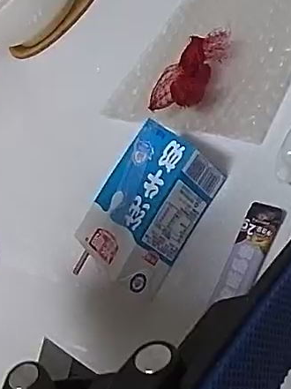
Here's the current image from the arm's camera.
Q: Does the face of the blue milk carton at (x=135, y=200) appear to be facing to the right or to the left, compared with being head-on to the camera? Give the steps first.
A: Normal (right, down, forward): (-0.62, -0.44, -0.65)
Result: left
